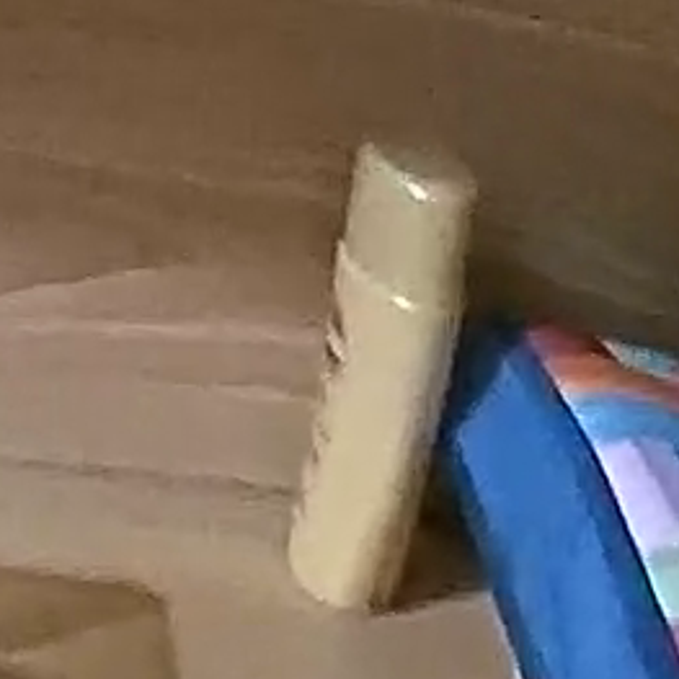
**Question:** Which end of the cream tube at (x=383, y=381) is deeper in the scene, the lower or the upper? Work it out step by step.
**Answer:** Ends: upper (x=417, y=149); lower (x=337, y=611)
Axis, lower to upper (right, down, forward): [0.17, -0.91, -0.39]
Result: lower

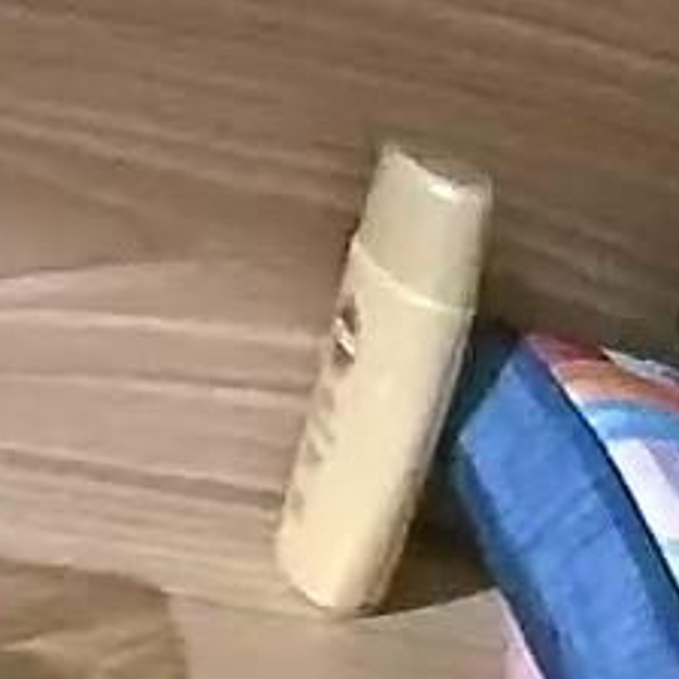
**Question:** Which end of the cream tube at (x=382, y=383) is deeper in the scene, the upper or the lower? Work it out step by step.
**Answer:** Ends: upper (x=439, y=158); lower (x=315, y=605)
Axis, lower to upper (right, down, forward): [0.26, -0.90, -0.36]
Result: lower

